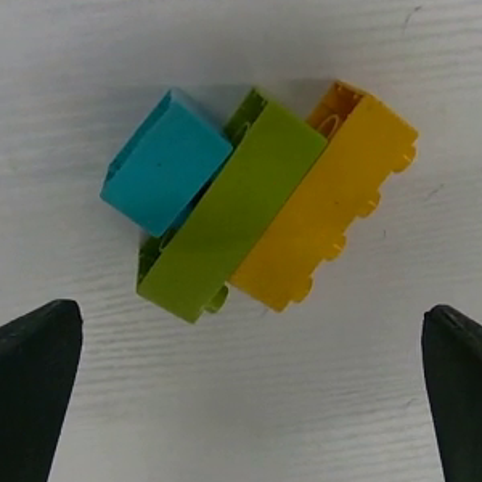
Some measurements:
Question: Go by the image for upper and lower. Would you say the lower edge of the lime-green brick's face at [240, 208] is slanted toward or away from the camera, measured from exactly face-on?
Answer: Away from the camera.

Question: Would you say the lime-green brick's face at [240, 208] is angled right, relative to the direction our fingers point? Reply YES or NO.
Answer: YES

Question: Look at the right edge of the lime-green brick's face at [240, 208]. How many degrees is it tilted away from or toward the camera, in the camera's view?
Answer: 7° away from the camera.

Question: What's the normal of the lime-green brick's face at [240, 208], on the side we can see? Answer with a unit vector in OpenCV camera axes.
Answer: x=0.12, y=0.31, z=-0.94

